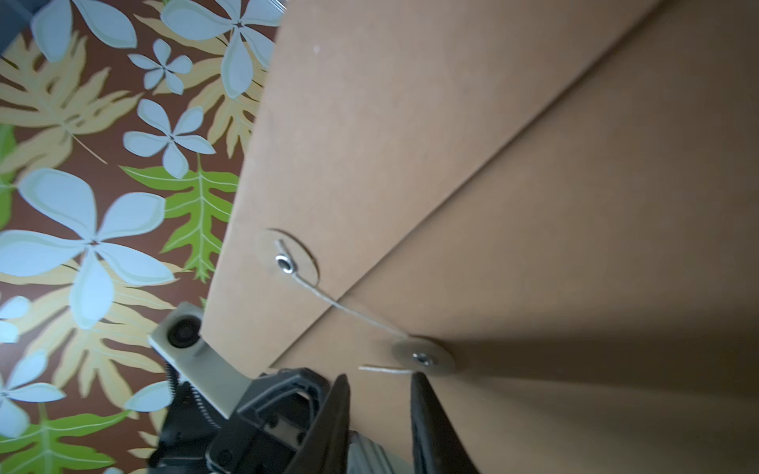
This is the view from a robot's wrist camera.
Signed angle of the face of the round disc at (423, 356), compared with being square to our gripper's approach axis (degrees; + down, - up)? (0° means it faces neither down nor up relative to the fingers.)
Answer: 16
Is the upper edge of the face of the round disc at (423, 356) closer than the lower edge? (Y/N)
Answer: Y
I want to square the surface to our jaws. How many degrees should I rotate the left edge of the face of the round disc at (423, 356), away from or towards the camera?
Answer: Turn it towards the camera by 21 deg
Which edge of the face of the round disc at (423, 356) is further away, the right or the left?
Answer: The left edge
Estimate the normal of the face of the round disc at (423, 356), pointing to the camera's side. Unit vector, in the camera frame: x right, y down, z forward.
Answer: (-0.36, 0.64, -0.68)
